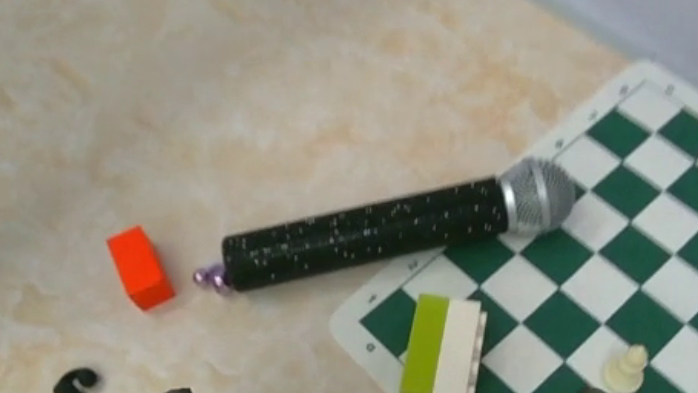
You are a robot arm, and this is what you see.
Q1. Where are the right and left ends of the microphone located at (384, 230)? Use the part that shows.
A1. (576, 186) and (192, 274)

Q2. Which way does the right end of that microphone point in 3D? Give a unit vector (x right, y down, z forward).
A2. (0.97, -0.23, -0.04)

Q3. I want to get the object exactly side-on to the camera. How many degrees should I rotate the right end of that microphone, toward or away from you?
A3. 0 degrees

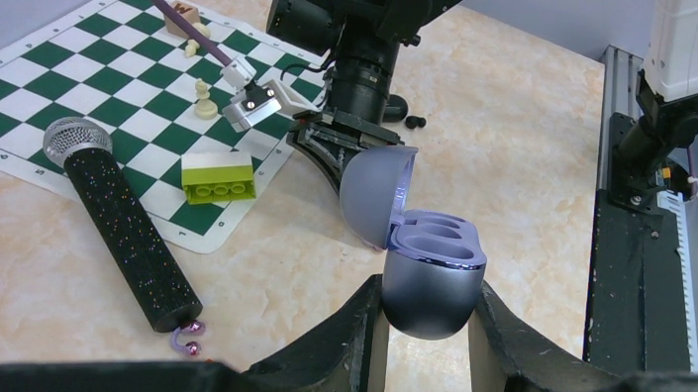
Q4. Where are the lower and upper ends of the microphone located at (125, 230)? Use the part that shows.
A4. (181, 327) and (60, 118)

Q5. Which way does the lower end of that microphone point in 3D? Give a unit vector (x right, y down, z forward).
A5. (0.56, 0.71, -0.43)

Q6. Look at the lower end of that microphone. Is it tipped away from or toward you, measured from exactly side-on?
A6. toward me

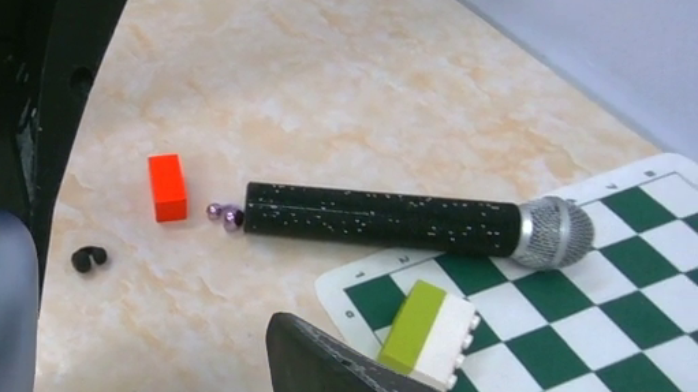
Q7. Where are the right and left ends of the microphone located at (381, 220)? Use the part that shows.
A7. (593, 241) and (212, 203)

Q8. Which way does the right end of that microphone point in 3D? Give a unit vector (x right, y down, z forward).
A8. (0.98, 0.11, 0.14)

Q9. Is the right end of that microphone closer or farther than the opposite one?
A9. farther

